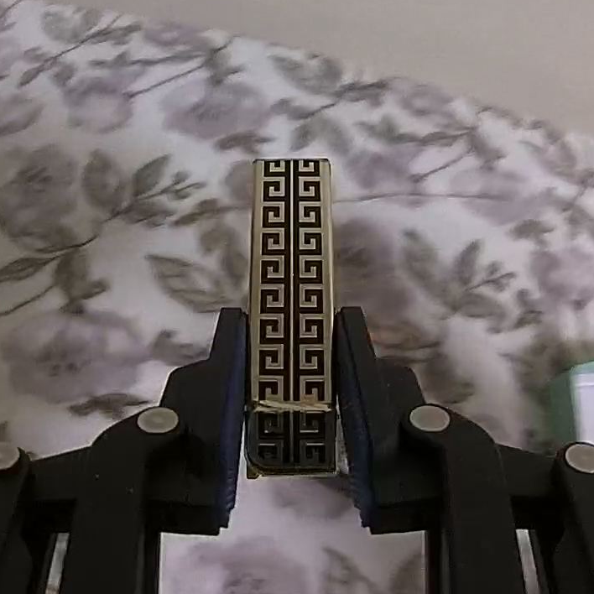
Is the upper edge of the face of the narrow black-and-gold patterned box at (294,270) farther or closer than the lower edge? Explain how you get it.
Normal (right, down, forward): [-0.01, -0.28, -0.96]
Result: Farther.

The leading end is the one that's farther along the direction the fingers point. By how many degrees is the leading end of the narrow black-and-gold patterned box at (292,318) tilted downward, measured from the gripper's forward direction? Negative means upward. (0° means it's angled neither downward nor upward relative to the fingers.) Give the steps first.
Ends: upper (294,157); lower (289,479)
Axis, lower to upper (right, down, forward): [0.01, -0.97, 0.24]
Fingers: [-0.03, -0.45, 0.89]
Result: -49

